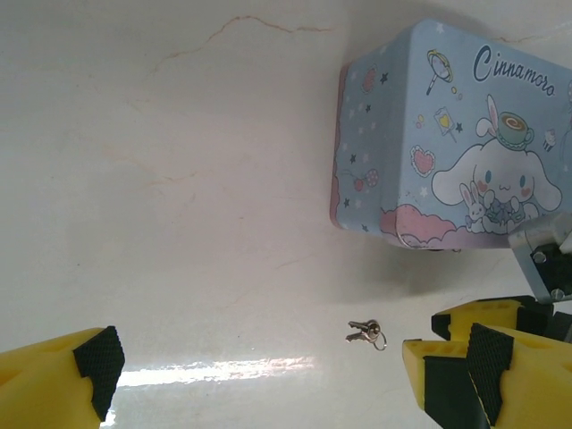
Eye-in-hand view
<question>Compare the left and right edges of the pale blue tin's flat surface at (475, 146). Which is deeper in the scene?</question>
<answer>The right edge</answer>
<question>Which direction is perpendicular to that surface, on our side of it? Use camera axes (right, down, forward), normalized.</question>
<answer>[0.40, 0.08, -0.91]</answer>
